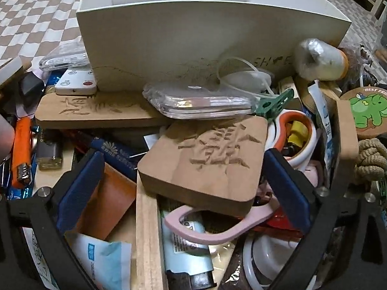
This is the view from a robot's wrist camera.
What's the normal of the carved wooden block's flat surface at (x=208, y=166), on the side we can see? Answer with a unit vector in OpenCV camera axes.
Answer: x=-0.04, y=-0.71, z=-0.70
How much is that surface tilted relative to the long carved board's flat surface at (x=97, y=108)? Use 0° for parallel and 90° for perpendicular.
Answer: 14 deg.
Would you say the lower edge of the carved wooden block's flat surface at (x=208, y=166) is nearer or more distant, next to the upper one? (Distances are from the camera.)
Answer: Nearer.
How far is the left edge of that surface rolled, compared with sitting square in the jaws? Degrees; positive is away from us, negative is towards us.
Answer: 5
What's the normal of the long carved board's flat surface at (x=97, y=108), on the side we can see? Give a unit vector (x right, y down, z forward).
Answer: x=0.21, y=-0.69, z=-0.69
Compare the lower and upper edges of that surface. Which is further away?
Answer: The upper edge.
